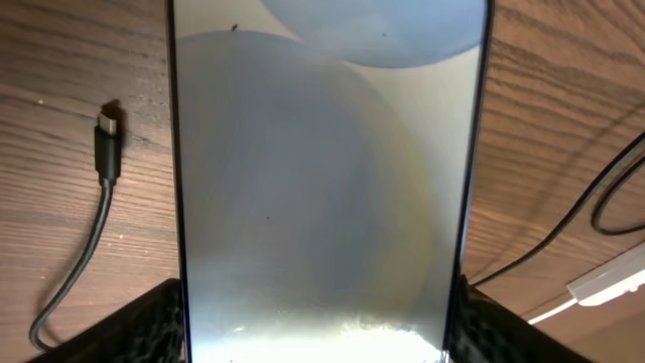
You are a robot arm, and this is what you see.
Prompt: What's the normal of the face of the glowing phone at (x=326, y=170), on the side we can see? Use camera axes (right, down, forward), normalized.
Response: (0.07, 0.24, -0.97)

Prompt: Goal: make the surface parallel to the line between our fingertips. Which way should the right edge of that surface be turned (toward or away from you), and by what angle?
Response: Turn it 4 degrees toward me.

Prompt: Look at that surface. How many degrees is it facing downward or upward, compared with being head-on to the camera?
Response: 12 degrees downward.

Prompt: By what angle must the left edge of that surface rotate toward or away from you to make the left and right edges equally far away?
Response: Turn it 4 degrees away from me.

